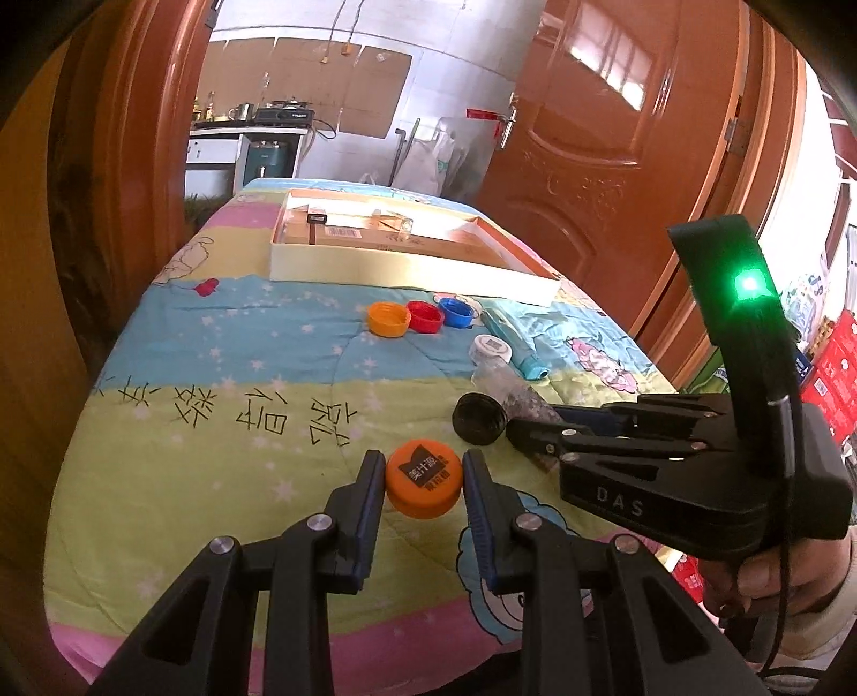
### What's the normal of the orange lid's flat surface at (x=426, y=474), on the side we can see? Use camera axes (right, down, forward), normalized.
x=0.04, y=-0.77, z=-0.64

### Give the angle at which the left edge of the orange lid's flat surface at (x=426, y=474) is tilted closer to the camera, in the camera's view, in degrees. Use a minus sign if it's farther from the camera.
2

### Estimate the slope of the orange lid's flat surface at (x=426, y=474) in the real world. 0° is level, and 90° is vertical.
15°

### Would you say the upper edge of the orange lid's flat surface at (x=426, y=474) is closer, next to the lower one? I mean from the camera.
no

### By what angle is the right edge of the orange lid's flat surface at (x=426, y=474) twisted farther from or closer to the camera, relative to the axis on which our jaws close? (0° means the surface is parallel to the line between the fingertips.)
1° farther from the camera

